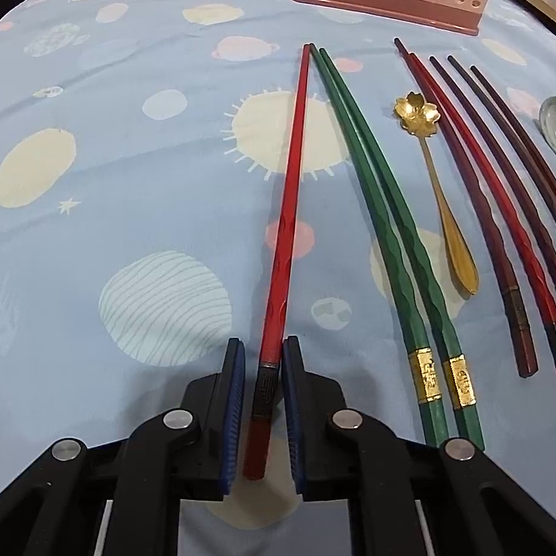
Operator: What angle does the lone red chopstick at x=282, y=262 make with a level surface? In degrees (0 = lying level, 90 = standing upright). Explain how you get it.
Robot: Ends: upper x=306, y=43; lower x=252, y=480
Axis, lower to upper (right, down, forward): (0.12, -0.90, 0.42)
Up: (0.07, -0.40, -0.91)
Result: 1°
